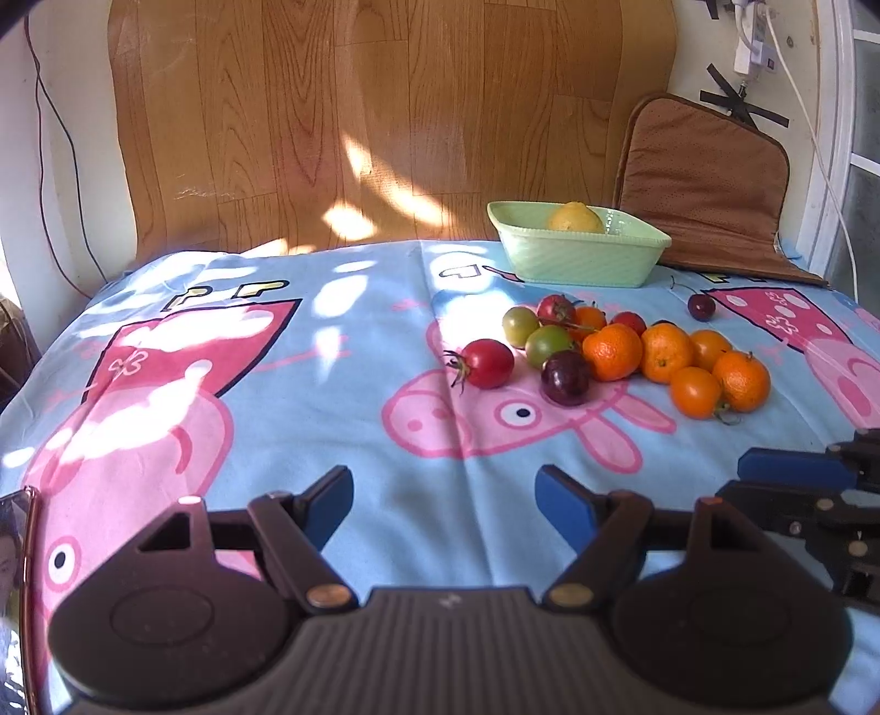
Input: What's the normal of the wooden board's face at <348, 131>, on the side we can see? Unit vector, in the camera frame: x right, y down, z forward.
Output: x=0.08, y=0.60, z=-0.80
